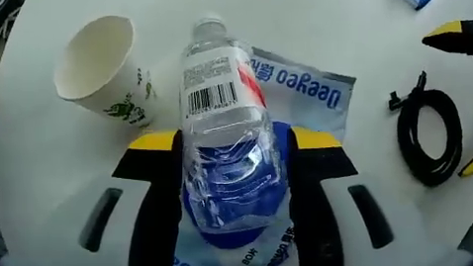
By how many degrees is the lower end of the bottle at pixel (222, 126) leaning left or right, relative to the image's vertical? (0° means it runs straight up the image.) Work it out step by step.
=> Ends: lower (238, 233); upper (209, 17)
Result: Right by 8°.
